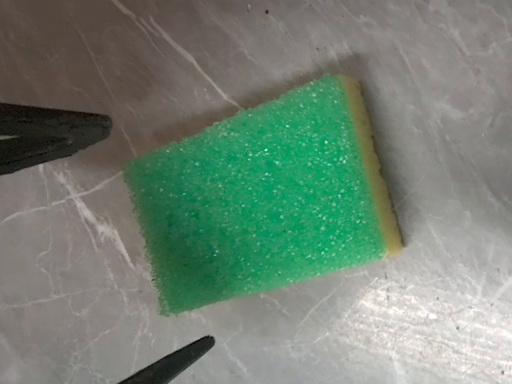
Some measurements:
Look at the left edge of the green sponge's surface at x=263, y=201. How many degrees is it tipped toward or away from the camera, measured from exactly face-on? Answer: Away from the camera by 41 degrees
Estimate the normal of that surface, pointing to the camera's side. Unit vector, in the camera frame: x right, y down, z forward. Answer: x=-0.66, y=0.11, z=-0.75
